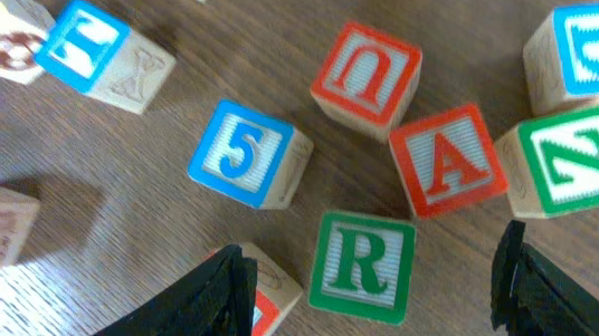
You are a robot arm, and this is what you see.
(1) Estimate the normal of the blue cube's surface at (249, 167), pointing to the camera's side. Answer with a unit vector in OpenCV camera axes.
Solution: [-0.27, -0.09, -0.96]
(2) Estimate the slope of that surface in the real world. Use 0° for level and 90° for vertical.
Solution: 0°.
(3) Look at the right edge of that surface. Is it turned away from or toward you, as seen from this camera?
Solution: Toward.
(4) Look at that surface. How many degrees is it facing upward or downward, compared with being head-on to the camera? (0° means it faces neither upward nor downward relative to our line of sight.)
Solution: Up by 6°.
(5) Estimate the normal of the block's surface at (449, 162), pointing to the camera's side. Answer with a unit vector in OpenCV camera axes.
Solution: [-0.25, -0.09, -0.96]
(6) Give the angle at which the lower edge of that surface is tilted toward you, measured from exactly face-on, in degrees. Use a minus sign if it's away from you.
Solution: 6
